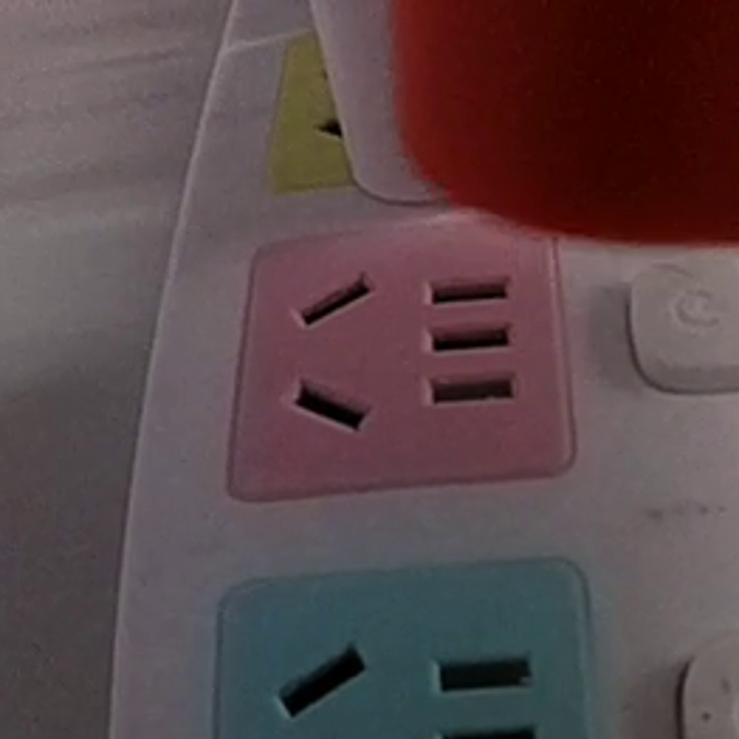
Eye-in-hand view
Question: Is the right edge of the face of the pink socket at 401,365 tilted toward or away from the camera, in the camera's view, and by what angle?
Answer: 11 degrees toward the camera

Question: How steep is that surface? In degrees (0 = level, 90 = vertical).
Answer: 10 degrees

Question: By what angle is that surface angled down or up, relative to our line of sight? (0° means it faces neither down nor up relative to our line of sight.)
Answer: 36 degrees up

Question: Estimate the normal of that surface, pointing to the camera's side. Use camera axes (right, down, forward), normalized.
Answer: [-0.18, -0.58, -0.80]

